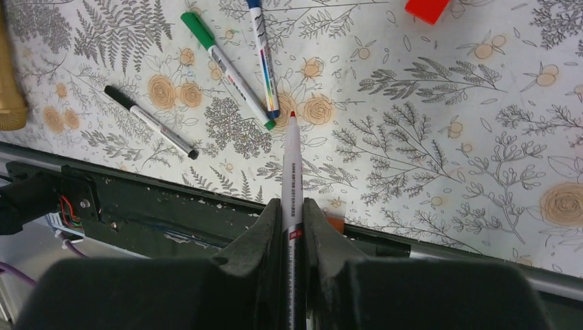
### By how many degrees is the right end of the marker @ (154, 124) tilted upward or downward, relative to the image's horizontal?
37° downward

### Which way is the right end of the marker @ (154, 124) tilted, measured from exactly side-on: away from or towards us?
towards us

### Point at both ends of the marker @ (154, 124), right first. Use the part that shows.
(197, 156) and (105, 86)

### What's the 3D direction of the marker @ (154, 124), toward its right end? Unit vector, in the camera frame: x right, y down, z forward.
[0.80, 0.58, -0.13]

